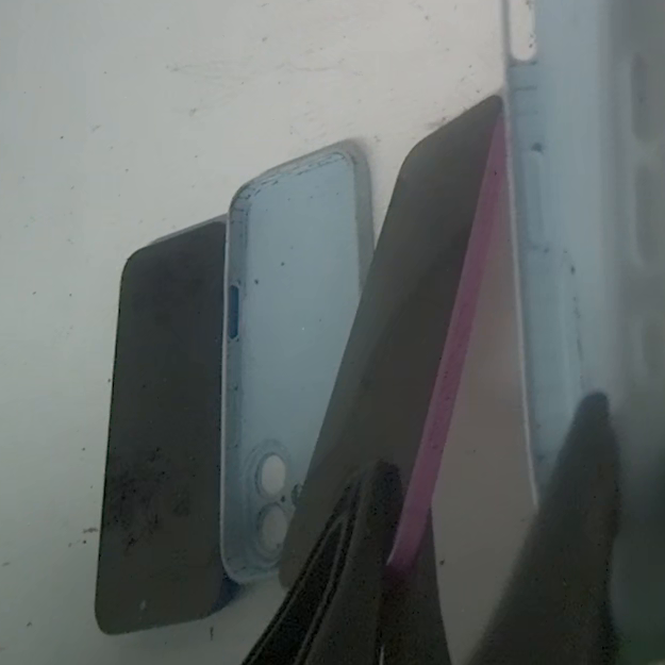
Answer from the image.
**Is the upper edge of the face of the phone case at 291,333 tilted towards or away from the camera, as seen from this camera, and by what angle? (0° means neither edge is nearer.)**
Towards the camera by 1 degree

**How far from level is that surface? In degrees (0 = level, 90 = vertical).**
1 degree

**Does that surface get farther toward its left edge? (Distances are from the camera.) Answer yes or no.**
Yes

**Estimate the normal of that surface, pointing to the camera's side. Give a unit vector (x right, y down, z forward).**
x=-0.68, y=0.02, z=-0.73

